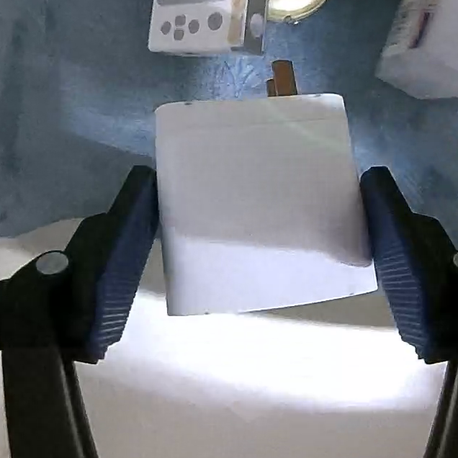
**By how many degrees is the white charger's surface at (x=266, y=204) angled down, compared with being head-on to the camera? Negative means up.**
-6

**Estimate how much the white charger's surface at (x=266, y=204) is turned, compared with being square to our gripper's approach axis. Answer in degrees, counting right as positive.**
3

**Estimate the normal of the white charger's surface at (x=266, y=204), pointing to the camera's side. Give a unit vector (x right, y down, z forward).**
[0.00, -0.04, -1.00]

